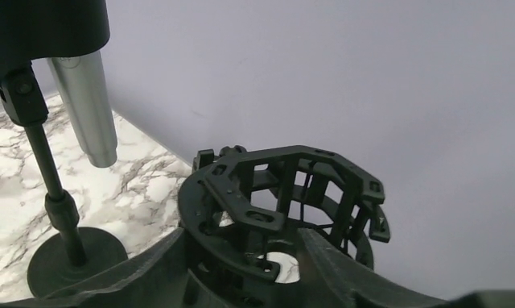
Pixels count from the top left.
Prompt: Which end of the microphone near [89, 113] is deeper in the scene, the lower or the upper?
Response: lower

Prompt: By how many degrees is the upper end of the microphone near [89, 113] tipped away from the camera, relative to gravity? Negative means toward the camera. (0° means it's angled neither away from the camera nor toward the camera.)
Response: -4

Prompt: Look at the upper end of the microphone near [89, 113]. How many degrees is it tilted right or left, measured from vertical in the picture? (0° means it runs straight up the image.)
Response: left by 17 deg

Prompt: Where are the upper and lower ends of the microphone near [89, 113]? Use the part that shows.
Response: [71, 53] and [106, 167]

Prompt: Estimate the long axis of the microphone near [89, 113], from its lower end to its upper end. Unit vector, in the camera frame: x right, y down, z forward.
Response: [0.21, -0.64, -0.74]

